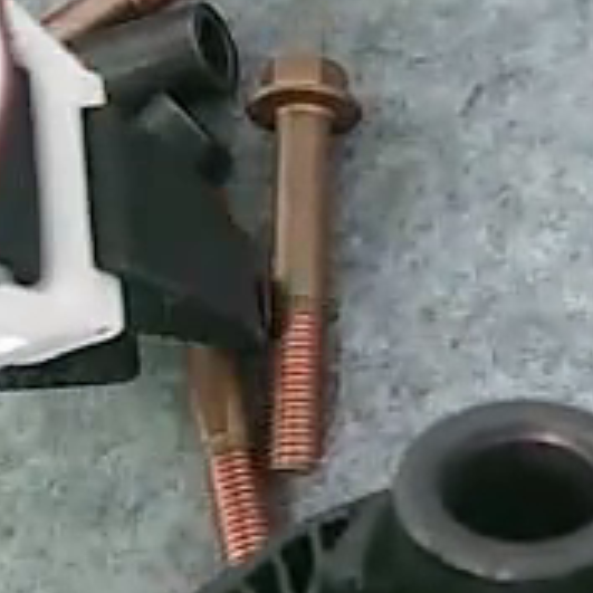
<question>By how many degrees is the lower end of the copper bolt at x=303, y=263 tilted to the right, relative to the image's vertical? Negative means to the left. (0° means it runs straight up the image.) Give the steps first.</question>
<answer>Ends: lower x=301, y=470; upper x=305, y=54
Result: -1</answer>
